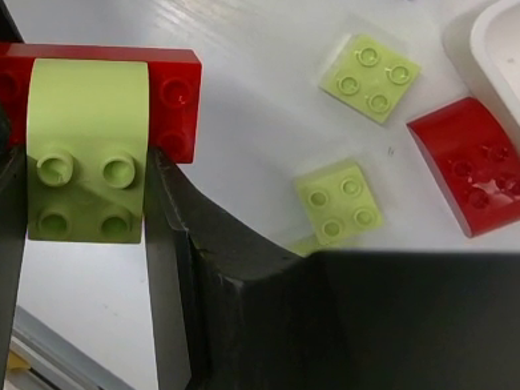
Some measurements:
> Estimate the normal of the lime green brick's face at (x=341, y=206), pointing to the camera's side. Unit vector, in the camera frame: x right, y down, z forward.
(0.04, 0.22, -0.98)
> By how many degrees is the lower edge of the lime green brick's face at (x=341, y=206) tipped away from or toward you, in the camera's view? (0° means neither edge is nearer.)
Away by 14°.
